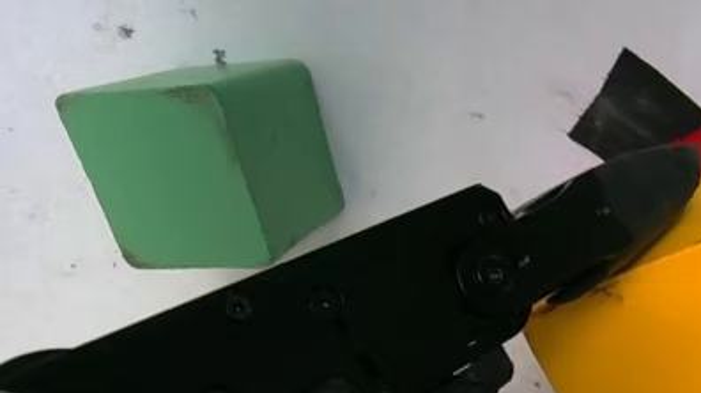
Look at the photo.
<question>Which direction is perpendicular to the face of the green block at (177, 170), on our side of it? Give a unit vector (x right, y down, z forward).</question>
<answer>(-0.42, 0.35, -0.84)</answer>
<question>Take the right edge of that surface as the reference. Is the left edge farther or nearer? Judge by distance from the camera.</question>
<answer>farther</answer>
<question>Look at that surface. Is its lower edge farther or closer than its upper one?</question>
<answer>farther</answer>
